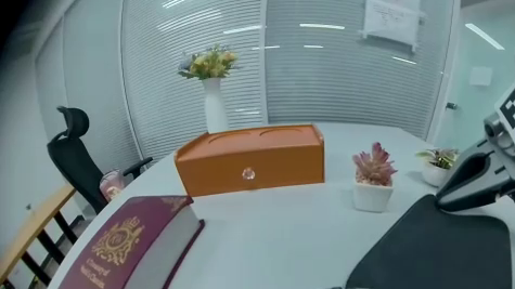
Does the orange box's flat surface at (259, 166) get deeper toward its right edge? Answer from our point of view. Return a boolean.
false
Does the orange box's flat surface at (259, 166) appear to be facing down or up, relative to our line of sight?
down
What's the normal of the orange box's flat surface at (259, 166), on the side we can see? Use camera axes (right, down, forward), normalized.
x=-0.17, y=0.24, z=-0.95
